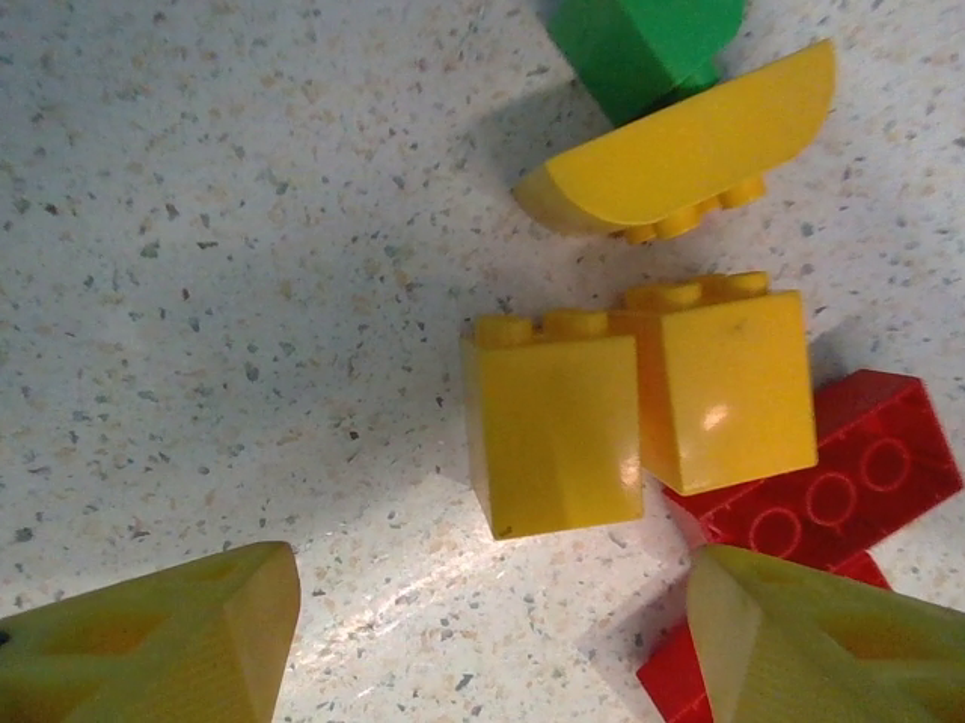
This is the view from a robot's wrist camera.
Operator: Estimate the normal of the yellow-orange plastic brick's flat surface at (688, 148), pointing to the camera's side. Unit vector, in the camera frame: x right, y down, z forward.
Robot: [0.15, 0.16, -0.98]
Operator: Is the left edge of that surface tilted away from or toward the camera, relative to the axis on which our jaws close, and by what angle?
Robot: Toward by 10°
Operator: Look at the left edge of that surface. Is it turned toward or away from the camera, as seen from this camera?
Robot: Toward
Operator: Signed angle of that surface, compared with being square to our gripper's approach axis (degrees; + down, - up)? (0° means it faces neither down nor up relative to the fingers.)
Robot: -18
